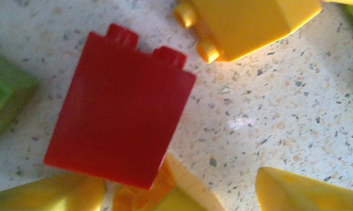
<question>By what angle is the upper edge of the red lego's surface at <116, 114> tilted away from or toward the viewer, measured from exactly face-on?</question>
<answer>13 deg toward the viewer</answer>
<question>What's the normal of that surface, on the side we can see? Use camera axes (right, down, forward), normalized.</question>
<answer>[0.19, 0.19, -0.96]</answer>
